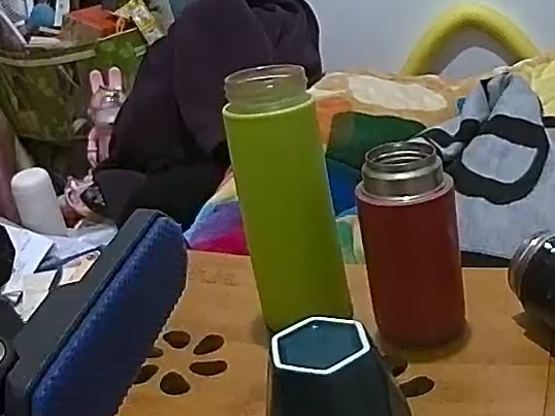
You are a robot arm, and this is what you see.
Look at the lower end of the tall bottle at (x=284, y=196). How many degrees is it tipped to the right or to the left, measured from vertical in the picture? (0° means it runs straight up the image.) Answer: Right by 10°.
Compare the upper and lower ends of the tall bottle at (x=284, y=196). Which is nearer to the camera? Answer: Upper.
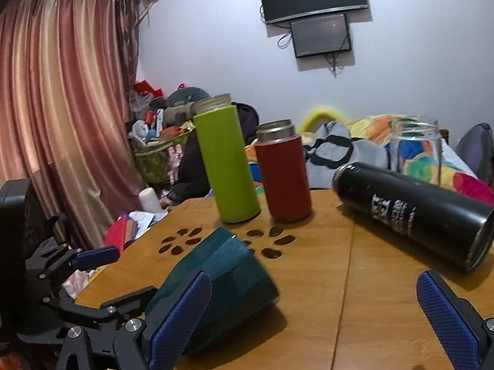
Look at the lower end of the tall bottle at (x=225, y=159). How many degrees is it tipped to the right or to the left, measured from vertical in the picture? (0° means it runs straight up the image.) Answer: Right by 12°.
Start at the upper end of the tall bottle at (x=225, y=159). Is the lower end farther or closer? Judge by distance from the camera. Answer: Farther.
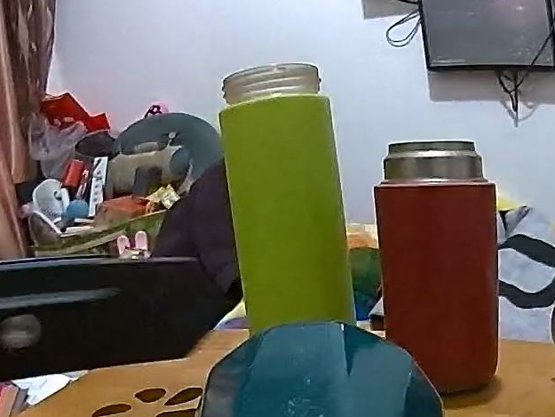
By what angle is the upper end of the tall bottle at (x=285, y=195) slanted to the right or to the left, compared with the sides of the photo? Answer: Left by 6°.
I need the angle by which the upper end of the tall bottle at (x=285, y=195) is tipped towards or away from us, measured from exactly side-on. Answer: Towards by 1°.
